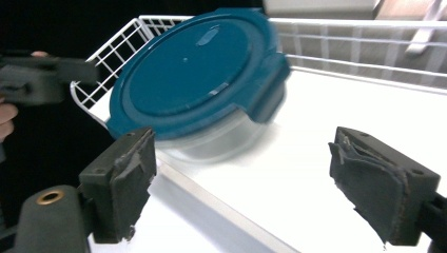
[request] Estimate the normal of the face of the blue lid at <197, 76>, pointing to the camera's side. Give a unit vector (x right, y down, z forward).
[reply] [-0.35, -0.56, -0.75]
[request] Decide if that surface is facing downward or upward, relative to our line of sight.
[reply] Upward
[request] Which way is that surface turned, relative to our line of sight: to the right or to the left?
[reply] To the left
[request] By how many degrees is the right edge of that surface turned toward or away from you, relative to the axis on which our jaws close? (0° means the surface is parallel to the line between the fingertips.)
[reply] Toward me by 21°
